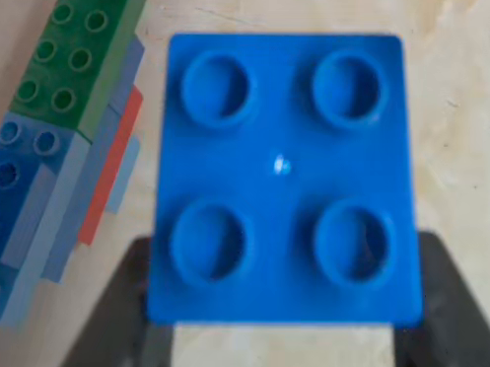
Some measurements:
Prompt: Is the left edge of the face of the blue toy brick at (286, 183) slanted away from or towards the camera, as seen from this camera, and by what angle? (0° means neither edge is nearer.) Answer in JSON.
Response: {"direction": "none", "degrees": 0}

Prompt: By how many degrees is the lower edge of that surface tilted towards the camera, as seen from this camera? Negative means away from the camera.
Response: 1

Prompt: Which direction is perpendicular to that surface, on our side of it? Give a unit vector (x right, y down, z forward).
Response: [-0.06, -0.01, -1.00]

